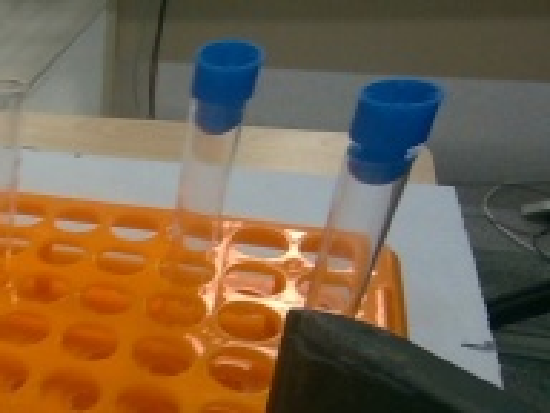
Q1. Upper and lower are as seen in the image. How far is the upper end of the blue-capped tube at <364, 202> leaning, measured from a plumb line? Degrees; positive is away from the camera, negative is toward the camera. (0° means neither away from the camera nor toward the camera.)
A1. -15

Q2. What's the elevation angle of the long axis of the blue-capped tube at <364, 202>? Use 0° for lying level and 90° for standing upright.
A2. 75 degrees

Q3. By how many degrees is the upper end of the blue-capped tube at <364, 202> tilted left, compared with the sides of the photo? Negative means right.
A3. -19

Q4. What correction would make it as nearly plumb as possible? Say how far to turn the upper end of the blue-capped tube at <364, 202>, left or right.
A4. Turn it right by 1 degree

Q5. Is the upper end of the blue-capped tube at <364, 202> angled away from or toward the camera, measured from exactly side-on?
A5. Toward the camera

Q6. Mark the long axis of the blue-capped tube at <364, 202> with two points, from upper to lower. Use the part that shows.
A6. <407, 79> and <326, 311>

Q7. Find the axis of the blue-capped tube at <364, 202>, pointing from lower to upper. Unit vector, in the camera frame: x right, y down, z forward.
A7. x=0.09, y=-0.72, z=-0.69

